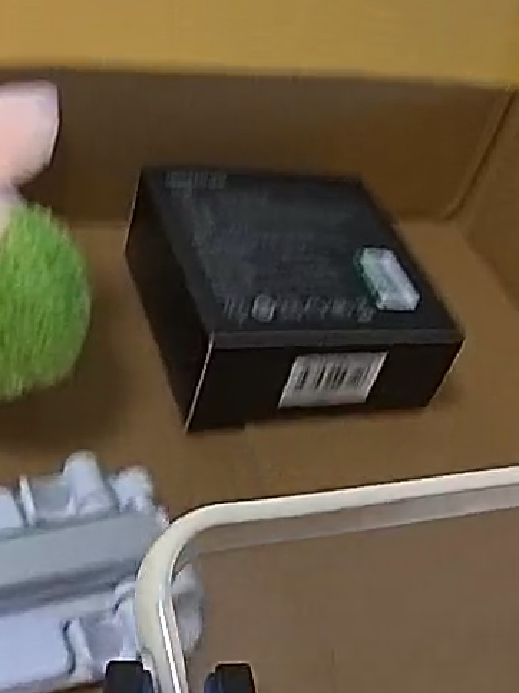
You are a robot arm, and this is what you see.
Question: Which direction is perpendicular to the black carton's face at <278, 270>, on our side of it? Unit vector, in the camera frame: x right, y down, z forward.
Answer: (0.26, -0.70, -0.66)

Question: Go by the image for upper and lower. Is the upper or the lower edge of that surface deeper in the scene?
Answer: the upper edge

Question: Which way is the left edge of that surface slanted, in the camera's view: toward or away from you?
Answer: toward me

